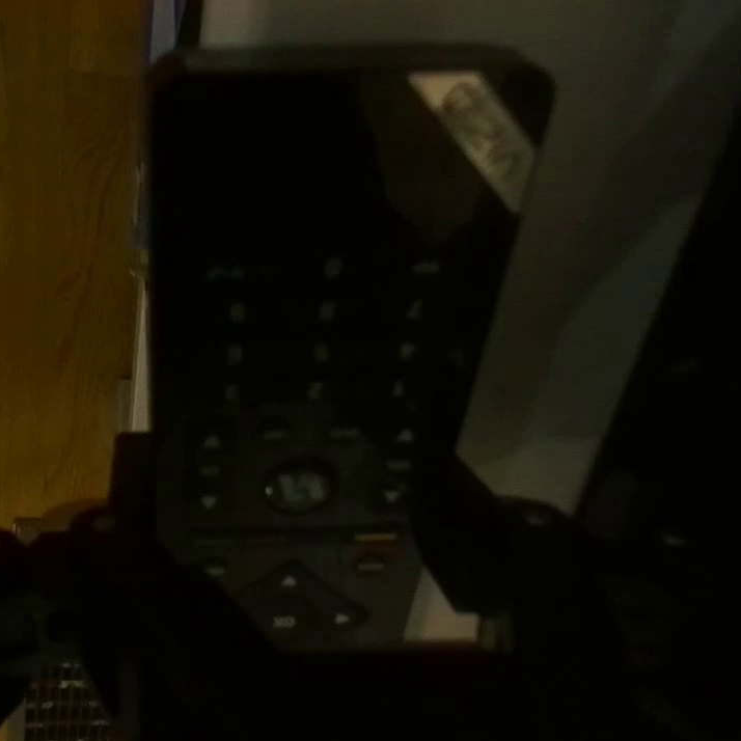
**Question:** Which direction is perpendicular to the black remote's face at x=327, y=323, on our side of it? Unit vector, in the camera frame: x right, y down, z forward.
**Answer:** x=0.25, y=0.50, z=-0.83

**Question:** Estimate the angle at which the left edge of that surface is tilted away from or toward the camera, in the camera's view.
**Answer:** Toward by 14 degrees

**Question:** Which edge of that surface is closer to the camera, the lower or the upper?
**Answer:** Upper

